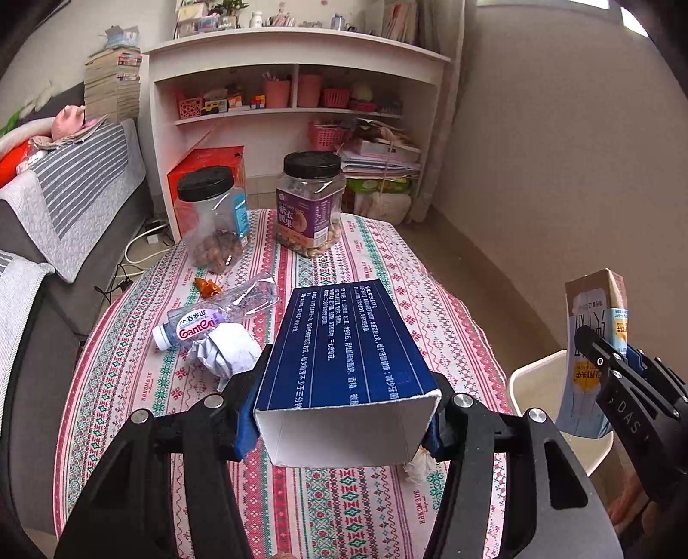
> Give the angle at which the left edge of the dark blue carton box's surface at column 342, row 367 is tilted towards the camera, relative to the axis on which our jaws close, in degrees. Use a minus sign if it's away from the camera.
-8
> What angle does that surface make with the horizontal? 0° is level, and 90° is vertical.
28 degrees
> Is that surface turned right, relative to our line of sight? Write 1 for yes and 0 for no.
0
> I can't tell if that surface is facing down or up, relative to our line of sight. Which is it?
Up
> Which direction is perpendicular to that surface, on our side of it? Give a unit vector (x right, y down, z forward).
(-0.12, -0.95, -0.30)
